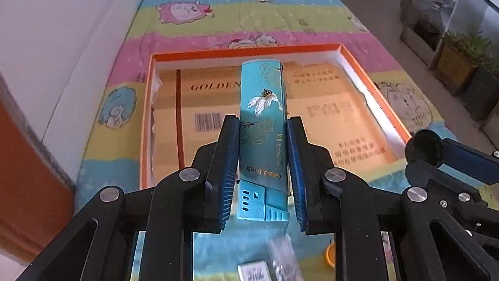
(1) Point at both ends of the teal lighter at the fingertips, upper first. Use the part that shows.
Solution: 260,59 and 266,221
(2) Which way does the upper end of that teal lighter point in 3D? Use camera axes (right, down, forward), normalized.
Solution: x=-0.01, y=-0.96, z=0.28
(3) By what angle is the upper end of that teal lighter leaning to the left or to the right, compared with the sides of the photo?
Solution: 2 deg to the left
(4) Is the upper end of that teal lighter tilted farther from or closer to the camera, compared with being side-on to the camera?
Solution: farther from the camera
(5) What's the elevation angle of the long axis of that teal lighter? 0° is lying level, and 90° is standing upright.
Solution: 20 deg
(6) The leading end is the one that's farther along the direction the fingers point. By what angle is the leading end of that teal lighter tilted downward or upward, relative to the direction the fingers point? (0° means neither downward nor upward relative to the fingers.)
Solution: 40 deg upward
